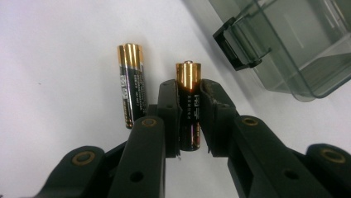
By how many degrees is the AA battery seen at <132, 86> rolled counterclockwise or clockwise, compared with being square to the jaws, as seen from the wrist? Counterclockwise by 4 degrees.
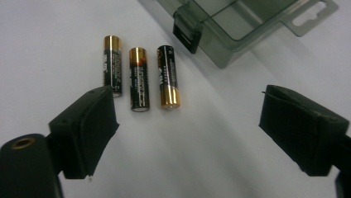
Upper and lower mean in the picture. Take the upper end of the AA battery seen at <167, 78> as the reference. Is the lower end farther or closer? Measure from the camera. Closer.
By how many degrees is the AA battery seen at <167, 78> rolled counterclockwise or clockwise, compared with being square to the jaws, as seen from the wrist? Counterclockwise by 5 degrees.
